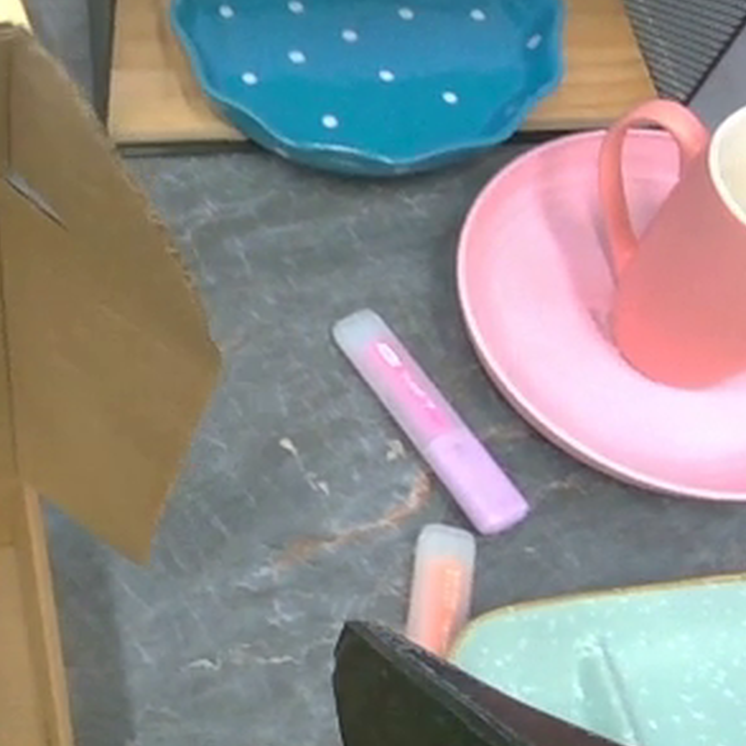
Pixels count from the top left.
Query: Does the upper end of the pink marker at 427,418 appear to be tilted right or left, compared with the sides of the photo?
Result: Left.
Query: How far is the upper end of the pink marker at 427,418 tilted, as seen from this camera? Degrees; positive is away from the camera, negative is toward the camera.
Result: 18
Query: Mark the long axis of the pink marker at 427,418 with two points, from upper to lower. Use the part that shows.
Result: 345,315 and 512,525
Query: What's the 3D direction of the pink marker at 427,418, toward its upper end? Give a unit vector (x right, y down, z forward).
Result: (-0.57, -0.74, 0.36)
